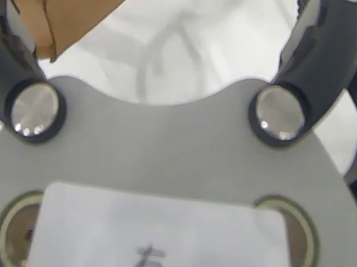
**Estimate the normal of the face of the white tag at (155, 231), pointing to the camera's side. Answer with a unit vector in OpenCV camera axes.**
x=0.02, y=-0.27, z=-0.96

